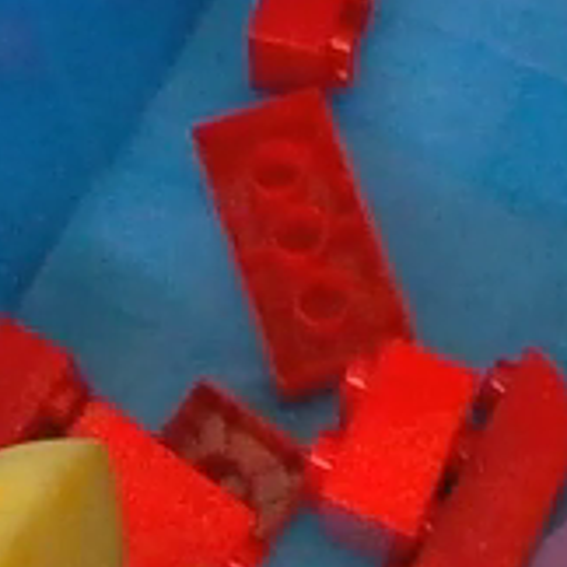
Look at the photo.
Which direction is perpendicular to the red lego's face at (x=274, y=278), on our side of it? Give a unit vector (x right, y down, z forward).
[-0.15, -0.15, -0.98]
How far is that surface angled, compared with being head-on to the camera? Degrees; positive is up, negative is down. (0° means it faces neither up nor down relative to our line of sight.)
9
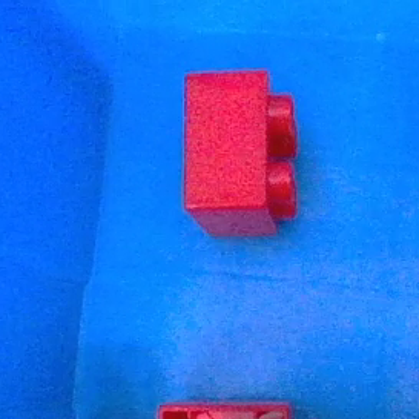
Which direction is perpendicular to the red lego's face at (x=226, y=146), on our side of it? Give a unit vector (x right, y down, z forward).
[-0.19, -0.21, -0.96]
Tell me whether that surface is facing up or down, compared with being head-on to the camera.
up
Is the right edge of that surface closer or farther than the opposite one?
closer
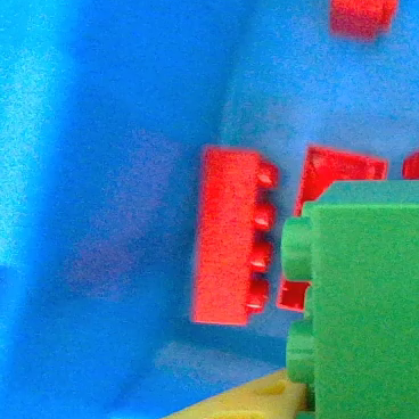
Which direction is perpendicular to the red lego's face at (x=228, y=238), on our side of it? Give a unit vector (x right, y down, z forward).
[-0.23, 0.03, -0.97]
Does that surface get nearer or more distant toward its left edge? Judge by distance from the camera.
more distant
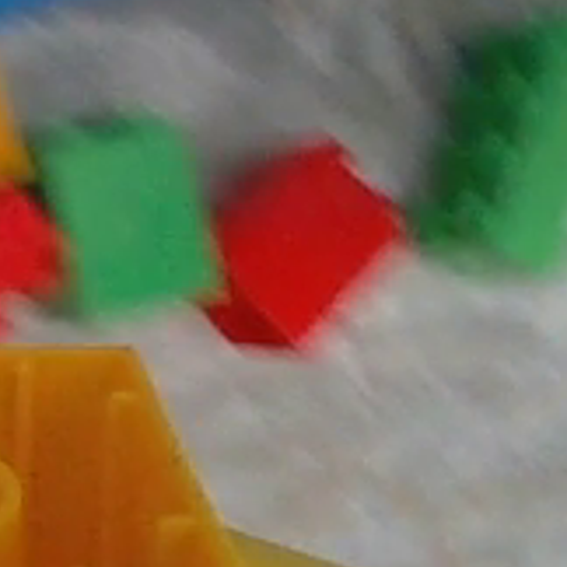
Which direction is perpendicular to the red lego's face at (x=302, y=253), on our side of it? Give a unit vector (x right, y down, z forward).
[0.48, -0.04, -0.88]
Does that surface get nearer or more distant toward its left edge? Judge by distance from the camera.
nearer
